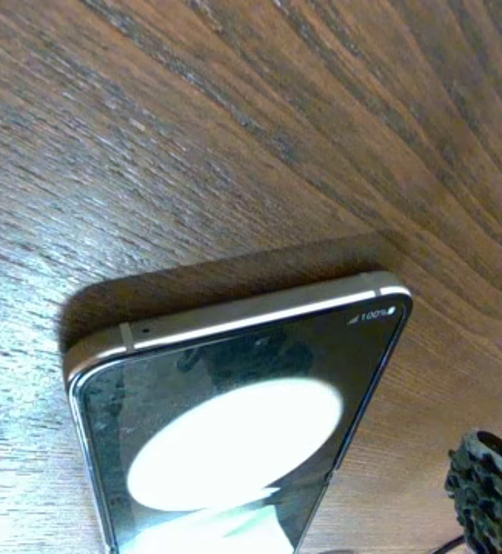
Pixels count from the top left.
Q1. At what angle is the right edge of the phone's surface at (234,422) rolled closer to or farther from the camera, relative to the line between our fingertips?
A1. 22 degrees farther from the camera

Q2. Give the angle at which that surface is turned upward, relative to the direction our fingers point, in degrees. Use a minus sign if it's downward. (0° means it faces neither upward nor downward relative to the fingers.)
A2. -18

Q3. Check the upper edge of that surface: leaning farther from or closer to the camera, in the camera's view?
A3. closer to the camera

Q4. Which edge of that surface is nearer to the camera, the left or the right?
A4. the left edge

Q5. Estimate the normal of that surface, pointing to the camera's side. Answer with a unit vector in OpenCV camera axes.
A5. (0.39, 0.65, -0.66)

